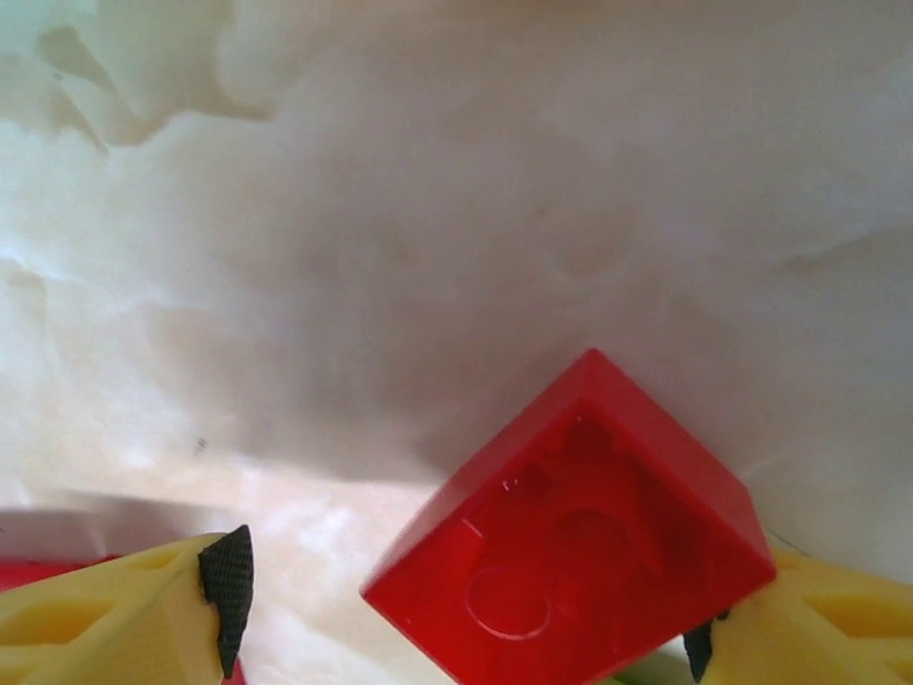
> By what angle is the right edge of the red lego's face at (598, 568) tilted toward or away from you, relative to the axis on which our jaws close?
19 degrees toward.
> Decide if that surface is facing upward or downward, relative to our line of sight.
Down.
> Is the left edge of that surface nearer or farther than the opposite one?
Farther.
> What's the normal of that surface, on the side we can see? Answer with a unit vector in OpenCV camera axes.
x=-0.33, y=0.24, z=-0.91
